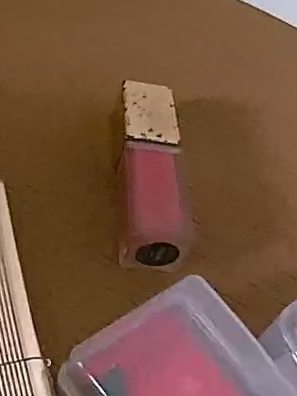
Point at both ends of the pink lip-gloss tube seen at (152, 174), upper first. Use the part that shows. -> (147, 79) and (158, 269)
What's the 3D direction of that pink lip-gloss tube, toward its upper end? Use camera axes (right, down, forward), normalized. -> (-0.04, -0.79, 0.61)
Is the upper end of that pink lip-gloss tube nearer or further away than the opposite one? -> Further away.
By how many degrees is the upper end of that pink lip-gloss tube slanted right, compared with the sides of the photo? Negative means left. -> -3
